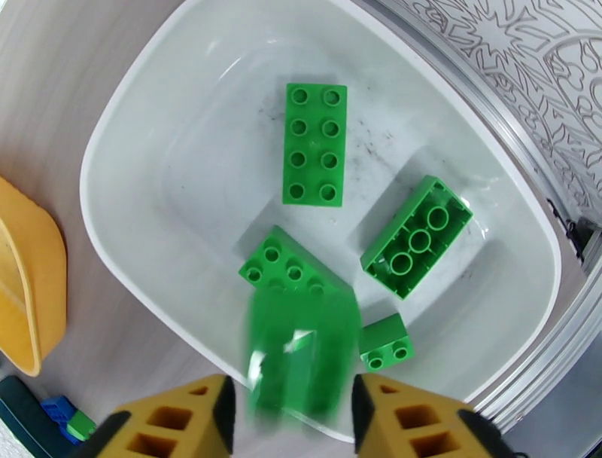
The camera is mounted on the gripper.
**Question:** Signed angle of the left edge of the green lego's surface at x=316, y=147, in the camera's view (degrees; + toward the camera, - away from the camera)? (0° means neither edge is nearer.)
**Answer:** 0

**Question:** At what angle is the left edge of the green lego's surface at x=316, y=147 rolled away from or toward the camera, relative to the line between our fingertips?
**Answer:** 3° away.

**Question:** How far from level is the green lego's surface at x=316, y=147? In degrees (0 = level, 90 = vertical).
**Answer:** 2°.

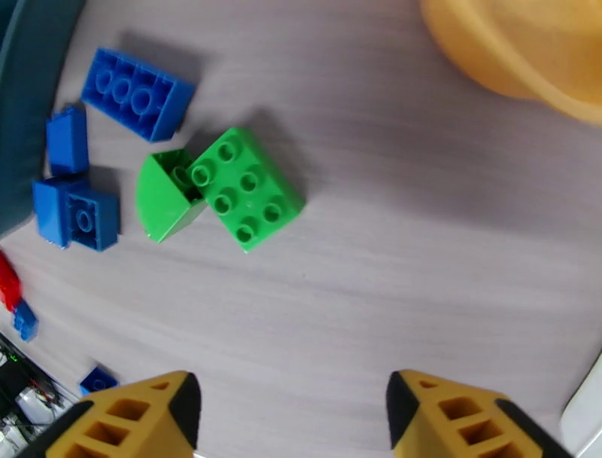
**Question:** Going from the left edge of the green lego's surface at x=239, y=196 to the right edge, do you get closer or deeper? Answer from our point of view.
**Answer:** Closer.

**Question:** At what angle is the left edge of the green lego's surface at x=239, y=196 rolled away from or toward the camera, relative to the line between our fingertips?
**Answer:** 10° away.

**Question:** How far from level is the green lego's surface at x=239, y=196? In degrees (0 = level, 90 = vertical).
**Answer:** 3°.

